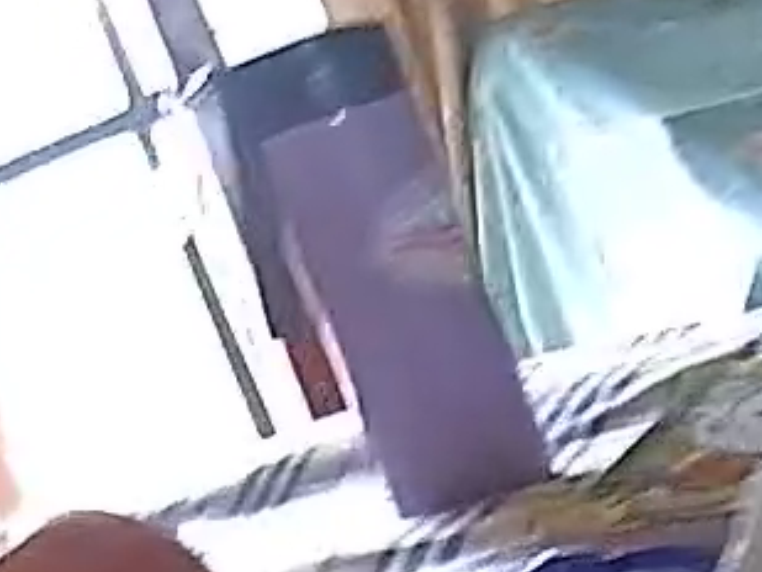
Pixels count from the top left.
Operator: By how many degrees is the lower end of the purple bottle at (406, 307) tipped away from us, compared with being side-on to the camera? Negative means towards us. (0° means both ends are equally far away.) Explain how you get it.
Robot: Ends: lower (478, 503); upper (331, 115)
Axis, upper to lower (right, down, forward): (0.34, 0.94, 0.08)
Result: 6
